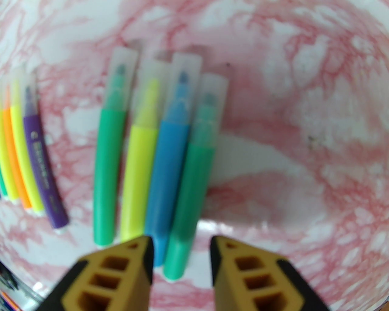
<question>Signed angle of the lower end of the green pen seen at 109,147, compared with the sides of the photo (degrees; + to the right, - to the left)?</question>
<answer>-7</answer>
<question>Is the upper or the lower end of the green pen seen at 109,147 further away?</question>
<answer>lower</answer>
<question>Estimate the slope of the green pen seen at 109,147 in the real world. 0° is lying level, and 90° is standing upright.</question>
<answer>4 deg</answer>
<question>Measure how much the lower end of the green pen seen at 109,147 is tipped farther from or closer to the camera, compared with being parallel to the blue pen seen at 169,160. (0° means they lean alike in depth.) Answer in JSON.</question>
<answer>{"direction": "none", "degrees": 0}</answer>
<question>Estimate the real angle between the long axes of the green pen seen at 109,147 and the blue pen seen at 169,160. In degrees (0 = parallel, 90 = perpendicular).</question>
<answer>1 deg</answer>
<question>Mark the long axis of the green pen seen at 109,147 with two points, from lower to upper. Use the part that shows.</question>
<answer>103,246 and 128,48</answer>
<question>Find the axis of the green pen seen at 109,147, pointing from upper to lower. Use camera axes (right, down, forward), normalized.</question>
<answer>x=-0.18, y=0.97, z=0.14</answer>
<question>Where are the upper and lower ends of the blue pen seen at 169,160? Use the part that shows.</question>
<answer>187,53 and 153,265</answer>
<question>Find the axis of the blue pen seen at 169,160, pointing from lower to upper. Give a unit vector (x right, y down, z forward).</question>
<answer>x=0.17, y=-0.98, z=-0.14</answer>
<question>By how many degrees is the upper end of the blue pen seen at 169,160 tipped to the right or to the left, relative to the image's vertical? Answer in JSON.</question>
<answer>{"direction": "right", "degrees": 9}</answer>
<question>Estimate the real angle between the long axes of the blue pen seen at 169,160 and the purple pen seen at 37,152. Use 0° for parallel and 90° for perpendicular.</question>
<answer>24 deg</answer>
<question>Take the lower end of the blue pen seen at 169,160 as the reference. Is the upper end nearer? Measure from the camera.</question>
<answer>yes</answer>
